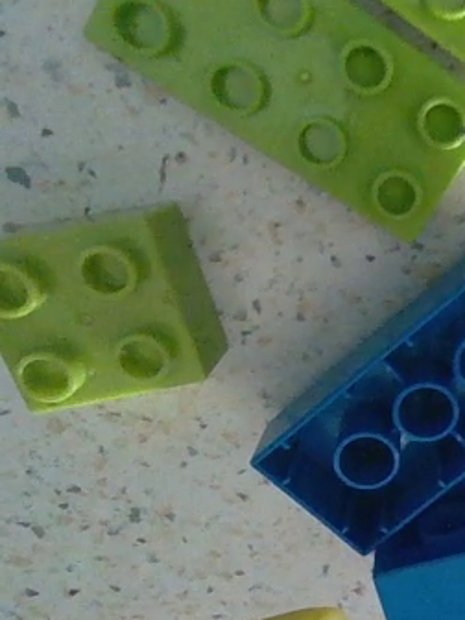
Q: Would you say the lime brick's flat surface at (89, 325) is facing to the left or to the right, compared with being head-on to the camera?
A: Left.
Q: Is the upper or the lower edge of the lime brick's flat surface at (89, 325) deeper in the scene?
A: Lower.
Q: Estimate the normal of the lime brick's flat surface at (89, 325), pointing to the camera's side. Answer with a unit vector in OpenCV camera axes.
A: [-0.20, 0.24, -0.95]
